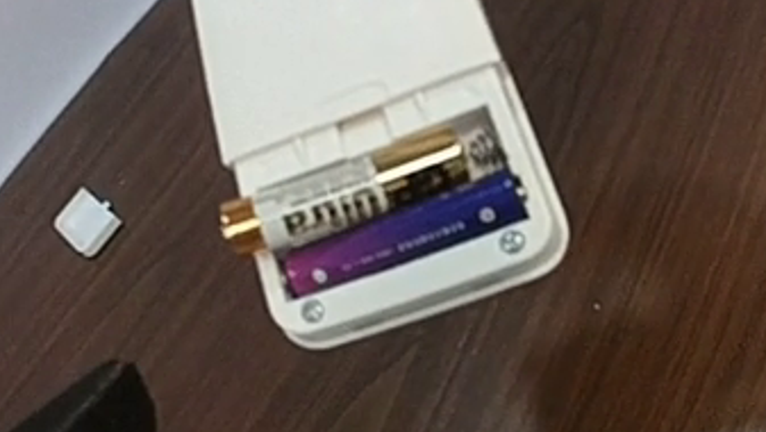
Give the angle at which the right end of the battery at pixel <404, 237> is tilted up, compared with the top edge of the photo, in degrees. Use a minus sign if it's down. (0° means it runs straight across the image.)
20
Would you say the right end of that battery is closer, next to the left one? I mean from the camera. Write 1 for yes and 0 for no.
1
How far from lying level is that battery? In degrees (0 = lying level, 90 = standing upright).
2°
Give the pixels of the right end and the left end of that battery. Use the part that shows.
<524, 192> and <282, 279>
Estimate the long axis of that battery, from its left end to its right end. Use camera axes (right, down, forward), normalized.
x=0.91, y=-0.34, z=-0.23
